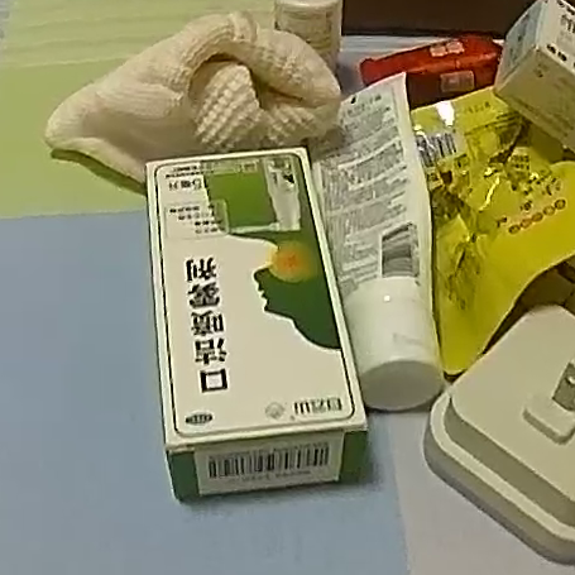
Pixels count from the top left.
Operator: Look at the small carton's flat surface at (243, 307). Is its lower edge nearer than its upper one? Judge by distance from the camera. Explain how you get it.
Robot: Normal (right, down, forward): x=0.02, y=-0.64, z=-0.77
Result: Yes.
